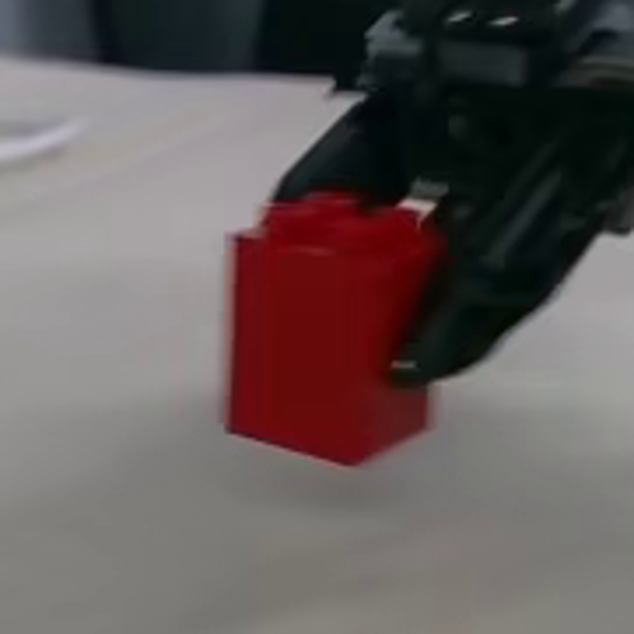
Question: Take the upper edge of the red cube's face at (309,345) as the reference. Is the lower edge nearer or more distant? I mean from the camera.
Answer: more distant

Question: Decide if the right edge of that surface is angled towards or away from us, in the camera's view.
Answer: towards us

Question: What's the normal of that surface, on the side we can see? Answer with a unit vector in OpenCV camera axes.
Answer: [-0.43, 0.19, -0.88]

